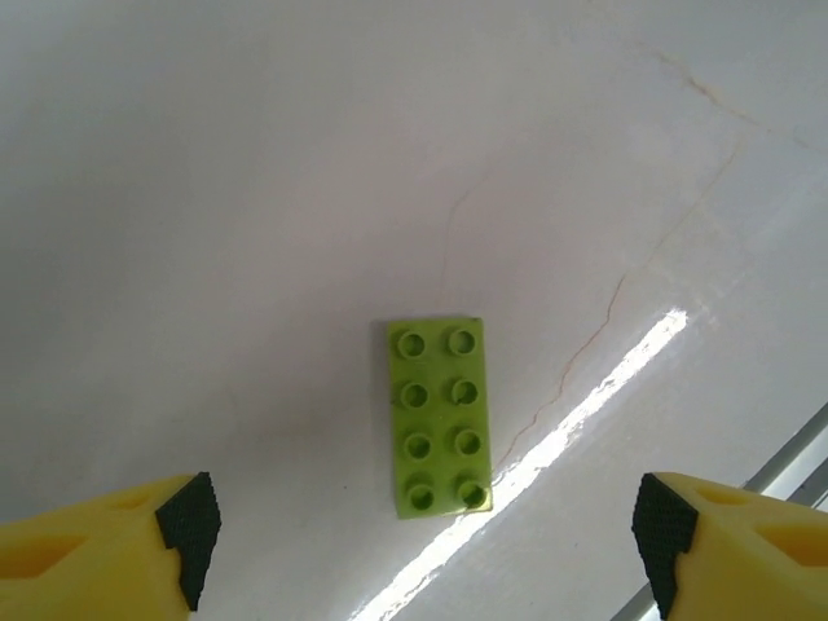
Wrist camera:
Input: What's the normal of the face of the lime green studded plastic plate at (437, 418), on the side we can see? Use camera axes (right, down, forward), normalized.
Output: (0.08, -0.05, -1.00)
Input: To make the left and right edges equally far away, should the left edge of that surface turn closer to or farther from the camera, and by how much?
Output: Turn it 7 degrees farther from the camera.
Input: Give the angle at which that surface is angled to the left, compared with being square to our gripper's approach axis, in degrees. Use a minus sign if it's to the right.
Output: -6
